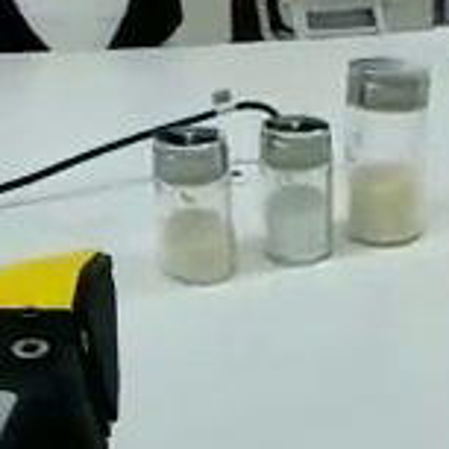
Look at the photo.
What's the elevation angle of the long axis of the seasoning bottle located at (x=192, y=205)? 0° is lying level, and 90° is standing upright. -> 89°
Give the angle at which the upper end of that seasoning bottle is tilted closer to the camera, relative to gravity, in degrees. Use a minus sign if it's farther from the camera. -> -1
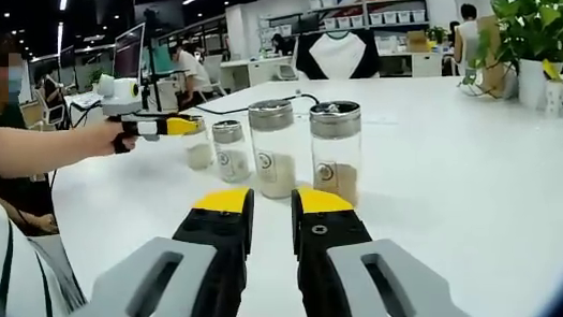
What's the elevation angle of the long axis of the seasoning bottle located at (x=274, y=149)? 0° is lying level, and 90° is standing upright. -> 86°
